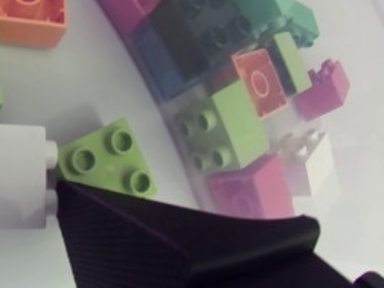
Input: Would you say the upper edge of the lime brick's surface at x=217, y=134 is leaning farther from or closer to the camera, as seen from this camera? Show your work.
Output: Normal (right, down, forward): [-0.55, 0.47, -0.69]
Result: Closer to the camera
